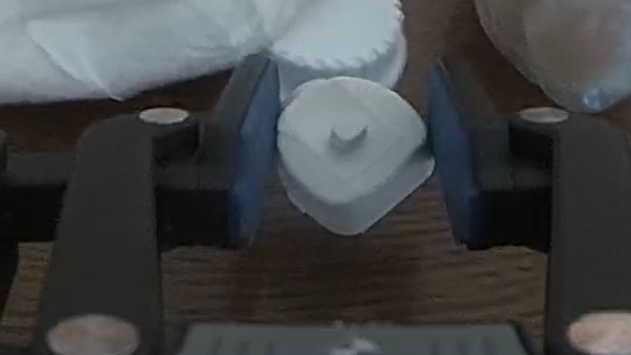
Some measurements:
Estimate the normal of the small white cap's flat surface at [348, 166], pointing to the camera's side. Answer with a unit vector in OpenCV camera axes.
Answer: x=-0.06, y=-0.34, z=-0.94
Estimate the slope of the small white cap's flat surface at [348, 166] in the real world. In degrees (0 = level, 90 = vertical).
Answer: 17°
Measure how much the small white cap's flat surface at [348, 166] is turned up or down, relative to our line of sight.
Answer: Up by 21°
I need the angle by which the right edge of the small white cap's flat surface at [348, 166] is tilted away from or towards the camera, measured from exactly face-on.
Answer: Towards by 1°
